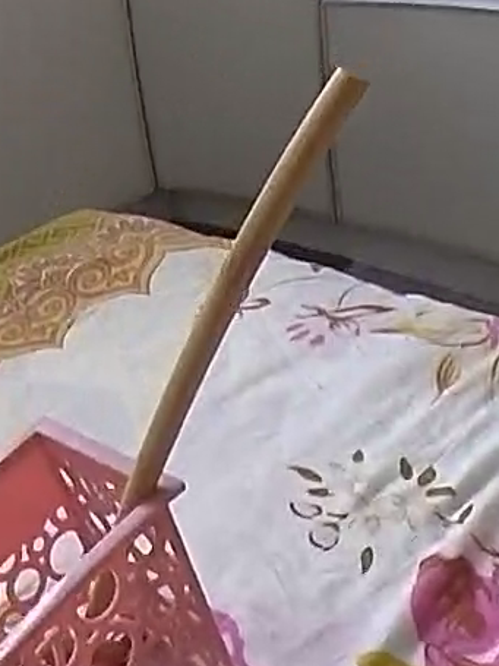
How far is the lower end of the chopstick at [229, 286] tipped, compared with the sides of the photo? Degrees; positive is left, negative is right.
27

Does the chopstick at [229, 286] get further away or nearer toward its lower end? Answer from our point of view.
Further away

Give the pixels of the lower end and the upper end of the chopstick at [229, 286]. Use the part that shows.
[131, 510] and [353, 75]

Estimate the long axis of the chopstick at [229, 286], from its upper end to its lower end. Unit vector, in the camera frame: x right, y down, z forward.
x=-0.39, y=0.82, z=0.41

